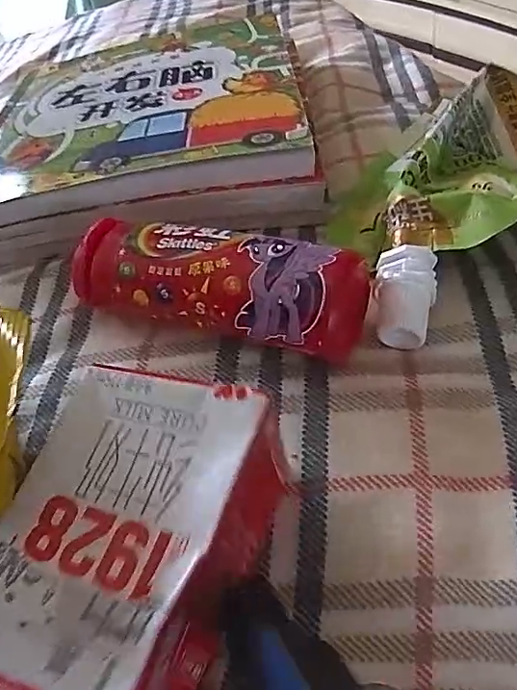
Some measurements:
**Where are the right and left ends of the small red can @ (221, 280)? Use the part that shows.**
(367, 311) and (72, 258)

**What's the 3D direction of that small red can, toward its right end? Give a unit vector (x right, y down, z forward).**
(0.90, 0.21, -0.38)

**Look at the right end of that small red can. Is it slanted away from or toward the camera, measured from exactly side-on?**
Toward

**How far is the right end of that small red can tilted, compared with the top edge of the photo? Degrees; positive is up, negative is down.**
-10

